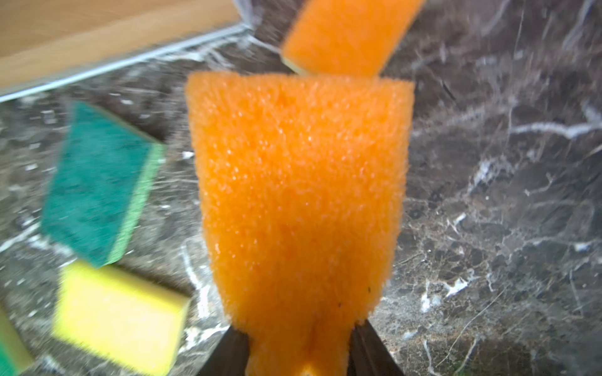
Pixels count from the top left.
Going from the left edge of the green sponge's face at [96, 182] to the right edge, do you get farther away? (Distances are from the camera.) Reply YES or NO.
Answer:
NO
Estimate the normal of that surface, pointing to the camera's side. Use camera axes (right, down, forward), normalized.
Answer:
(-0.07, 0.10, -0.99)
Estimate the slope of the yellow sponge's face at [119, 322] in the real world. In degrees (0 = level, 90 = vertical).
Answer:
1 degree
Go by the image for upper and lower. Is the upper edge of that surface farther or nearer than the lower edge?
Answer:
Nearer
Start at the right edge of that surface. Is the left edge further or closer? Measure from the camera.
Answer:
Further
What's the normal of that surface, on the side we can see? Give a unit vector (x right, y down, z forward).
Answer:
(-0.07, 0.08, -0.99)
